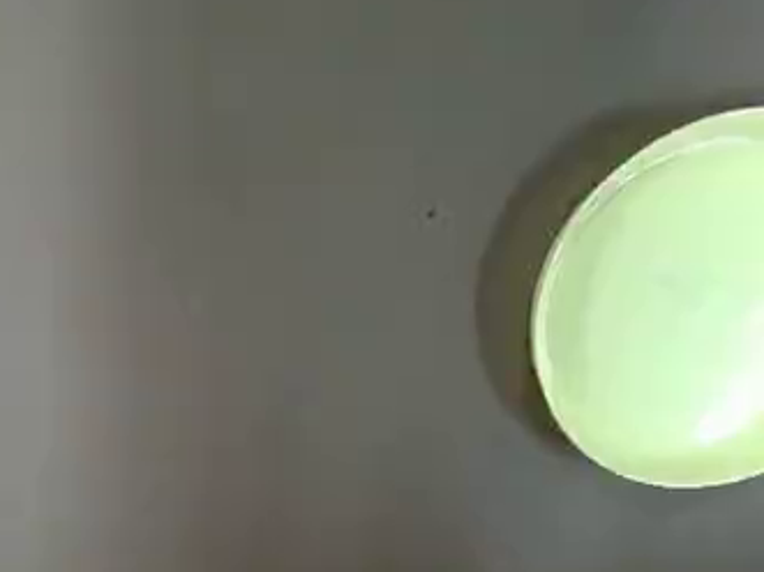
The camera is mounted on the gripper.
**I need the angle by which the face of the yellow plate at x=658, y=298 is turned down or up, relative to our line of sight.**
down by 10 deg

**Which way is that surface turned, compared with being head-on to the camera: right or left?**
right

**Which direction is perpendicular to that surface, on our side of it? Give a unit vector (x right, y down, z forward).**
x=0.38, y=0.11, z=-0.92

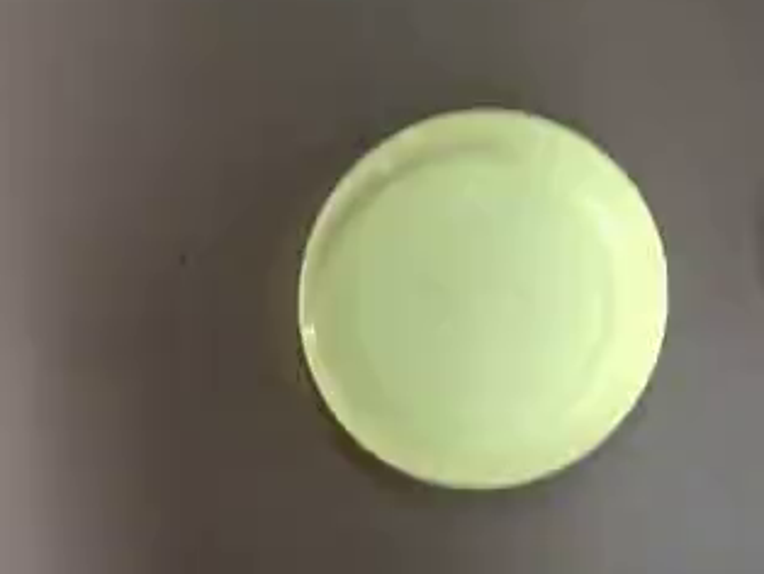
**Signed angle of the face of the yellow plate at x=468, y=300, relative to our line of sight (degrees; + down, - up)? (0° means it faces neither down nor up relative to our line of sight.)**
-3

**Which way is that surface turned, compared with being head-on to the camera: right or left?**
right

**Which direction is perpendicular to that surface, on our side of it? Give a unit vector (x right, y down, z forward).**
x=0.38, y=-0.06, z=-0.92

